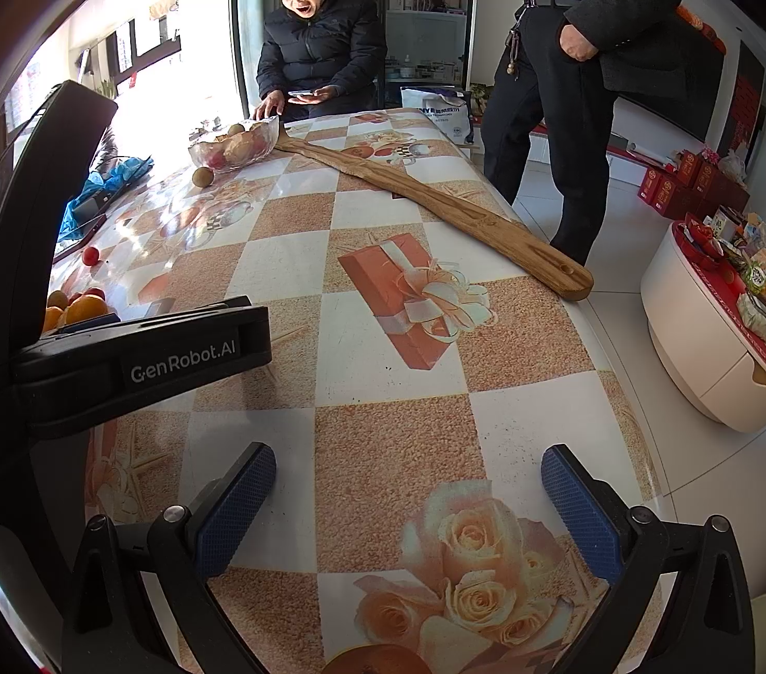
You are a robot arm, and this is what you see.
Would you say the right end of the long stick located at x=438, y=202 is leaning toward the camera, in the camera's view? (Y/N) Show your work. Ends: right x=589, y=293; left x=275, y=140
Axis, left to right (right, down, forward): [0.60, 0.59, -0.55]
Result: Y
